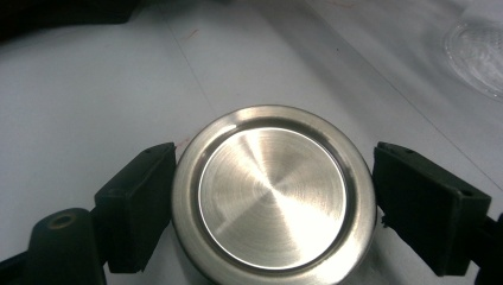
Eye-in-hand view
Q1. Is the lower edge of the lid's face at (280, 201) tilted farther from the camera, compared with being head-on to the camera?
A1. no

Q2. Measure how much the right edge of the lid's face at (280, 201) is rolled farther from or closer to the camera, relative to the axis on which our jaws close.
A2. closer to the camera by 3°

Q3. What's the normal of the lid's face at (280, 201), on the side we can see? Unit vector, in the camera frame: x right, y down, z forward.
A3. [-0.05, -0.48, -0.88]

